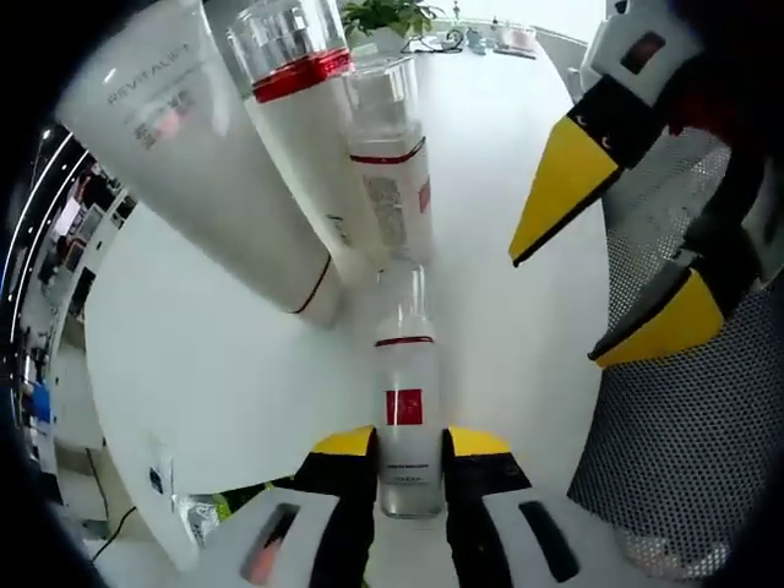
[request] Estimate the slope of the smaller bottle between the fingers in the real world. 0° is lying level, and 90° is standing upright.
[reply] 3°.
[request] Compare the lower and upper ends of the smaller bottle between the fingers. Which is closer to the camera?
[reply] The lower end.
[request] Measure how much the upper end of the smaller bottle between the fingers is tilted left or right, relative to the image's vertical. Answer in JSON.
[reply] {"direction": "left", "degrees": 2}
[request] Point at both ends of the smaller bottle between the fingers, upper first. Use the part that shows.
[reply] x=404, y=259 and x=412, y=518
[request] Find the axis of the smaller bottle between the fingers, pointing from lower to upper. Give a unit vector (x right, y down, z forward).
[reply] (0.00, -0.86, 0.52)
